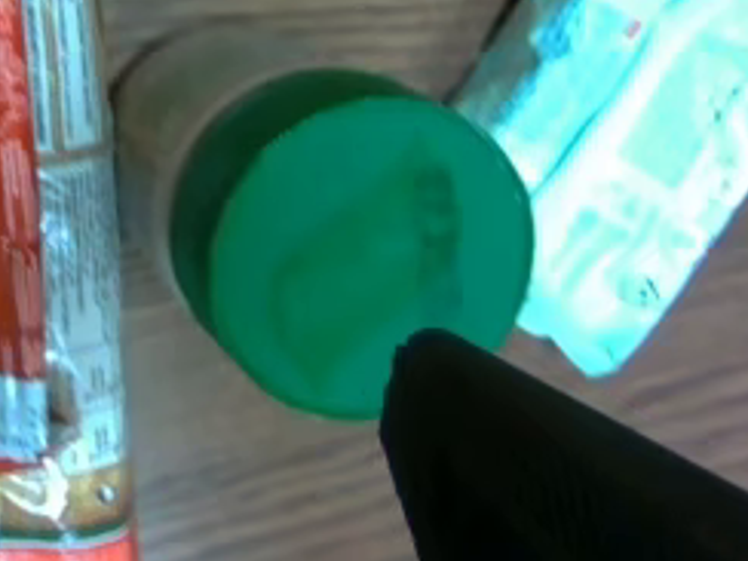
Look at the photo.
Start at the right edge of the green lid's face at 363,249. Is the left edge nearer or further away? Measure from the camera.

Nearer.

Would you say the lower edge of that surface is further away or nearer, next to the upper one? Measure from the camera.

Further away.

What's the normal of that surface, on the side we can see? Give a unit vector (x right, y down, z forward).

x=0.46, y=0.35, z=-0.81

